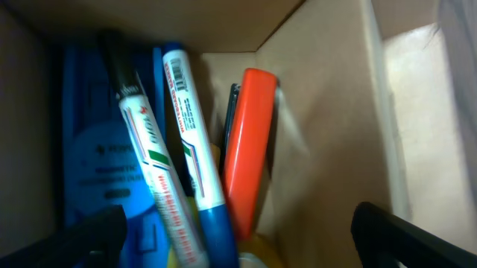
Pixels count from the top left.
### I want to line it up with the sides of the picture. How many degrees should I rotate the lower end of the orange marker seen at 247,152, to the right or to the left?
Turn it 8 degrees right.

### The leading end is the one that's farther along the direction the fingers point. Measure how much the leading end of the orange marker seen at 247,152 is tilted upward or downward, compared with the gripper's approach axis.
62 degrees up.

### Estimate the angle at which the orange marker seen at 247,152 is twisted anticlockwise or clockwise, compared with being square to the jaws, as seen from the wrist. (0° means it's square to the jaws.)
9 degrees clockwise.

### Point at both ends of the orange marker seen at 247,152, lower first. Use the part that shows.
234,238 and 258,69

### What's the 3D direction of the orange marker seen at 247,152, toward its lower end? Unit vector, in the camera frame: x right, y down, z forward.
x=-0.14, y=0.99, z=-0.05

